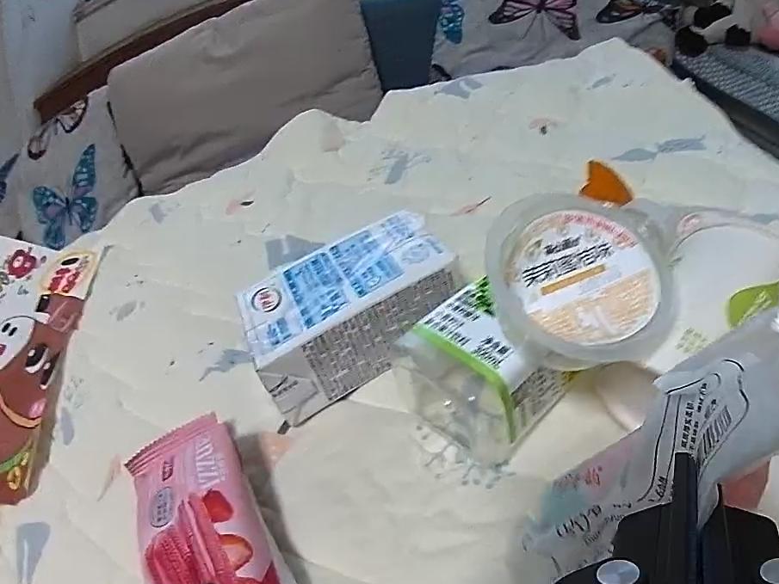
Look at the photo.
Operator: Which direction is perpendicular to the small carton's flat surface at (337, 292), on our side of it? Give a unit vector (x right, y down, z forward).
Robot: [-0.26, -0.75, -0.61]
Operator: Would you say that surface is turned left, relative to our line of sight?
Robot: yes
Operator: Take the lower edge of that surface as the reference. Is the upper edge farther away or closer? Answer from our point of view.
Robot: farther away
